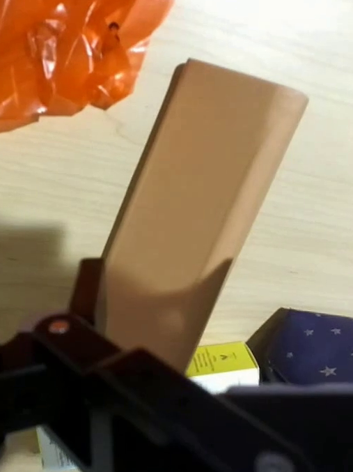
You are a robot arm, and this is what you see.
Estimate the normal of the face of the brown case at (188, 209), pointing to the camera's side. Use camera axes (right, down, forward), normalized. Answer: x=-0.63, y=-0.08, z=-0.77
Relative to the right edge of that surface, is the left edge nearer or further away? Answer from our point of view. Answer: further away
